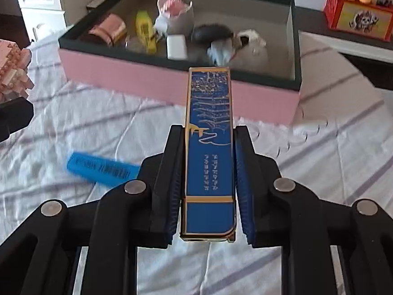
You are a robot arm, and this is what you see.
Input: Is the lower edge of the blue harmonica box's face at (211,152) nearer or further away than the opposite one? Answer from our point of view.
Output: nearer
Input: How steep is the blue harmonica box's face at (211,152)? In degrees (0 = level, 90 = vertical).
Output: 5°
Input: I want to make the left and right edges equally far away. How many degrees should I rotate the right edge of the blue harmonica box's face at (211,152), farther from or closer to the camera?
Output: turn it 1° farther from the camera
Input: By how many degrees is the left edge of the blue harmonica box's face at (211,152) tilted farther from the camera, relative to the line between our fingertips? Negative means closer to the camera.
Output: 2
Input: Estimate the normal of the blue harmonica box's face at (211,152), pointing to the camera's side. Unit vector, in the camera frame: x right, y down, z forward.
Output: x=-0.05, y=-0.57, z=-0.82
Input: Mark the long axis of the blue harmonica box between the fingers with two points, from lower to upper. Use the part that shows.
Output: (209,240) and (208,67)
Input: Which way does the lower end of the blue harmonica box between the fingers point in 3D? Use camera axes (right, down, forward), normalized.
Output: x=-0.03, y=0.83, z=-0.56
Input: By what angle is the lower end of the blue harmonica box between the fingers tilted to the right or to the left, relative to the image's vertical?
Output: 0°
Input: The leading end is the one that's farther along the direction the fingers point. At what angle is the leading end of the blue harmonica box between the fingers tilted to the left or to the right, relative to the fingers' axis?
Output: 0°
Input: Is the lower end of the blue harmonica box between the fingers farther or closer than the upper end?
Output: closer
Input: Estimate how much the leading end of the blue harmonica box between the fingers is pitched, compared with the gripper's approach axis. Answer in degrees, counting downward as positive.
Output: -24
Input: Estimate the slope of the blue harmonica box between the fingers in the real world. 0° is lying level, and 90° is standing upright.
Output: 3°
